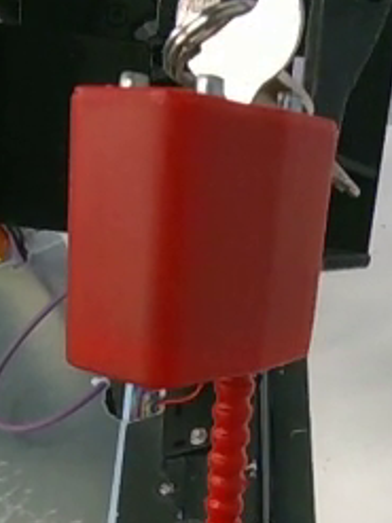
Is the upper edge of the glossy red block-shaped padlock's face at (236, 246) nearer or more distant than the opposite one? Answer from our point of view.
Nearer
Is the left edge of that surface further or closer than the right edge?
Closer
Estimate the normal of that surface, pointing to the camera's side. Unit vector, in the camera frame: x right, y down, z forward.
x=0.60, y=0.18, z=-0.78
